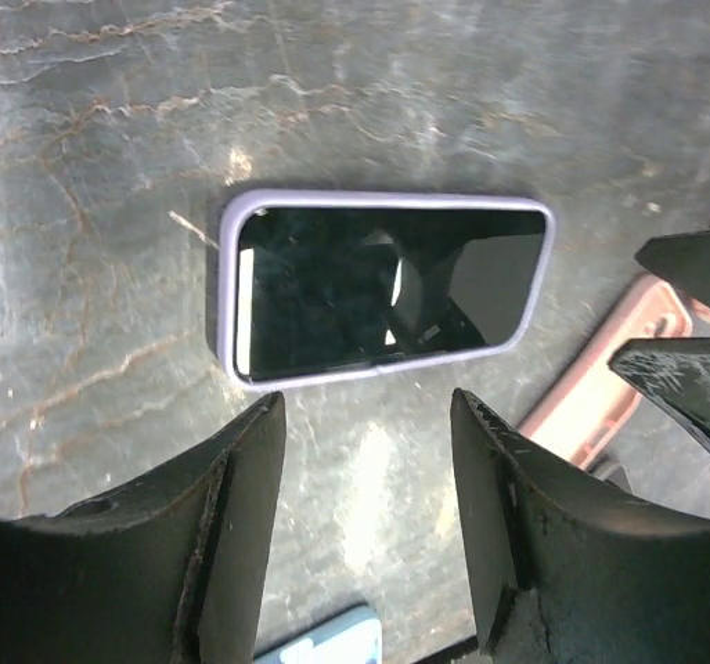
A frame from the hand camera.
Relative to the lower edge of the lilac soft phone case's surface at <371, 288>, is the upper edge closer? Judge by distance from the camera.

yes

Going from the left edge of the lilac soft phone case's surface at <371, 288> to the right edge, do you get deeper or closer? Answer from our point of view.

deeper

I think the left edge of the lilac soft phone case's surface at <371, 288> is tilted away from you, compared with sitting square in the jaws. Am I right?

no

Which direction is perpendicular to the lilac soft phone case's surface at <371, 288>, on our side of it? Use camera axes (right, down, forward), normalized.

x=0.46, y=0.44, z=-0.77

